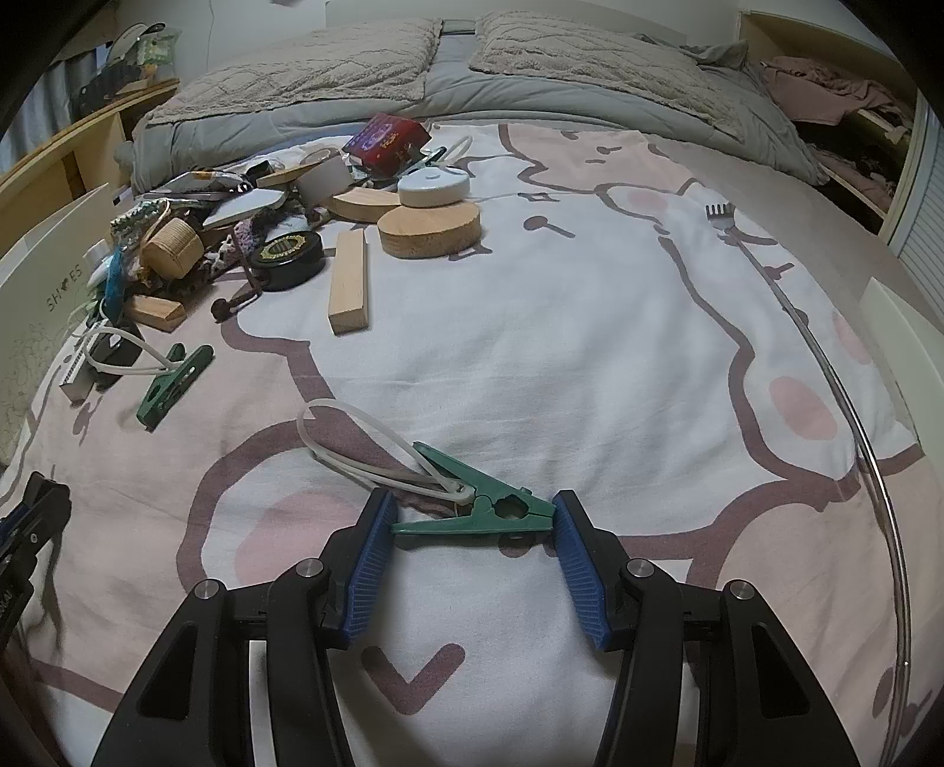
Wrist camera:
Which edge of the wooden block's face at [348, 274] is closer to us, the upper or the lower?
lower
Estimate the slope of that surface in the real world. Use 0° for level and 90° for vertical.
2 deg
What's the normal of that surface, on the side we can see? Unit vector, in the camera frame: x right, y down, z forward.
x=-0.03, y=-0.66, z=-0.75
